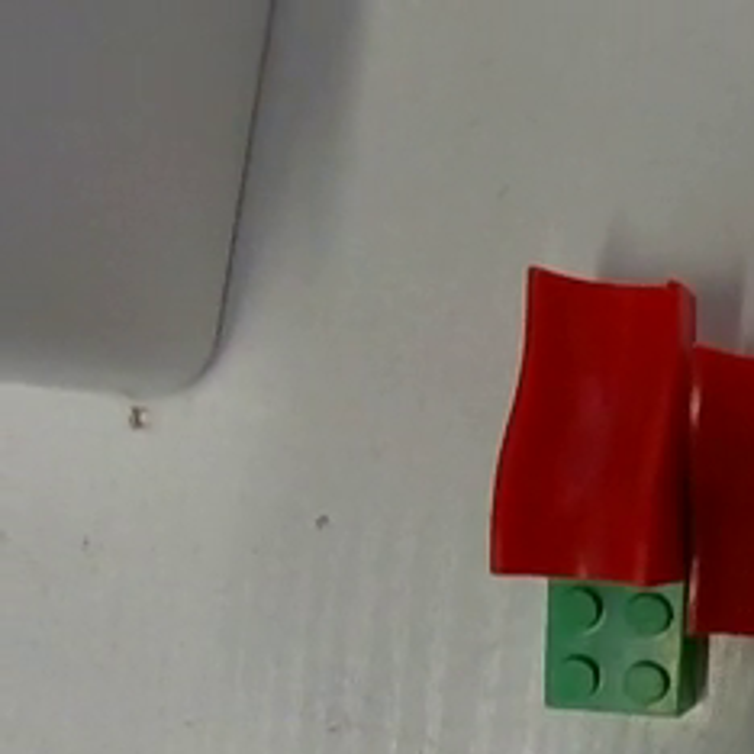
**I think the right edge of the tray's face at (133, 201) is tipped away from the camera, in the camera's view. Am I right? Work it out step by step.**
Normal (right, down, forward): x=0.90, y=0.22, z=-0.38
Result: yep

